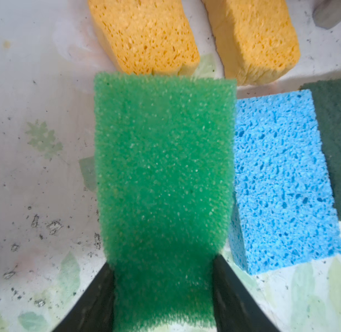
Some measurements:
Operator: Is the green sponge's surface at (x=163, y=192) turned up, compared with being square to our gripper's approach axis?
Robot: Yes
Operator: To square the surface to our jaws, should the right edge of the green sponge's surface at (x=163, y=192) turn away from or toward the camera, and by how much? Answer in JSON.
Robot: {"turn": "toward", "degrees": 8}
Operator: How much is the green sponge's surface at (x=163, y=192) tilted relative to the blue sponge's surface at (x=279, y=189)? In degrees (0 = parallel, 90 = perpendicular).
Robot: 5°
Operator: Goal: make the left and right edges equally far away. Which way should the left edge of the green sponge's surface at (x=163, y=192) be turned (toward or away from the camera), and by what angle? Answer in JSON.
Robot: {"turn": "away", "degrees": 8}
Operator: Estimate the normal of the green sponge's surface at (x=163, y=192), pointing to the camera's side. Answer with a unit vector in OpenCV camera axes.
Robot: [0.17, 0.00, -0.98]
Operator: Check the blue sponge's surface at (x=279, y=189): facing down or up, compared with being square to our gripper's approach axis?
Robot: Up
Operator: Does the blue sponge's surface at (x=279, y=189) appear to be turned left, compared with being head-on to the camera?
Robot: No
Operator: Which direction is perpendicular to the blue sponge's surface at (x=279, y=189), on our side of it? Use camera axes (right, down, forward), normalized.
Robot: [0.10, -0.04, -0.99]
